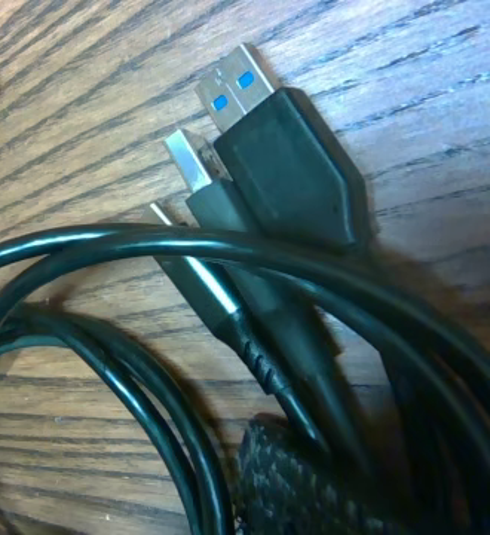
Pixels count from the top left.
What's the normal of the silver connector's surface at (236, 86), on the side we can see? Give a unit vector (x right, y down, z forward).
[-0.24, 0.01, -0.97]
